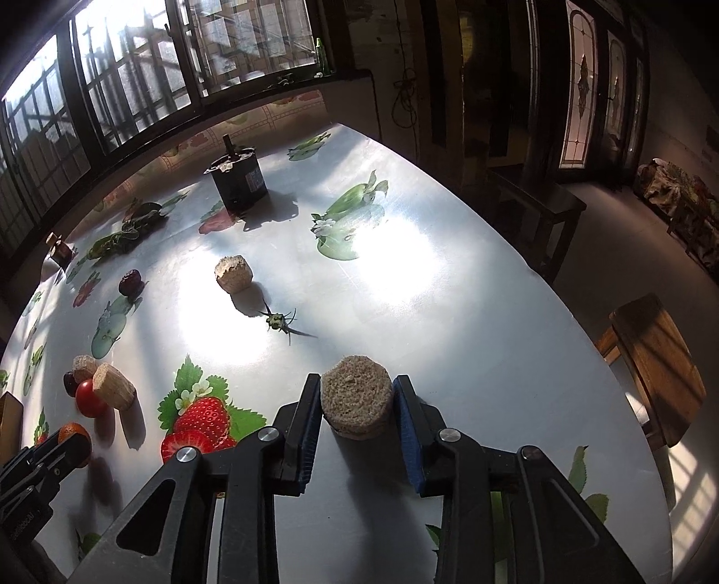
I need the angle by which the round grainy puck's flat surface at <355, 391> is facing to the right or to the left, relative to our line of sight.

7° left.

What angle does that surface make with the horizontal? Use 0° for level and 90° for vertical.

7°.

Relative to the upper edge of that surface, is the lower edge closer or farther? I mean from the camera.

Closer.

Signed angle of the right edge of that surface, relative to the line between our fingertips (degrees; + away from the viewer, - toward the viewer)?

-7

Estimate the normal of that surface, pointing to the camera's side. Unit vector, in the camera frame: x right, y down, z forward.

(-0.10, -0.59, -0.80)

